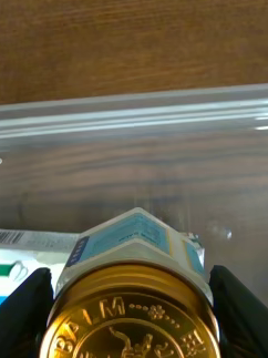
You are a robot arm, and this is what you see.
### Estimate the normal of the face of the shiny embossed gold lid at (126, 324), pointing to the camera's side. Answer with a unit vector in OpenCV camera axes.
[-0.06, 0.04, -1.00]

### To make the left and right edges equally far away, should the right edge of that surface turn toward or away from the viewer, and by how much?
Turn it 5 deg away from the viewer.

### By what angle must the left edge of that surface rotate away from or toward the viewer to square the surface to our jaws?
Turn it 3 deg toward the viewer.

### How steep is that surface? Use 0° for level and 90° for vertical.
5 deg.

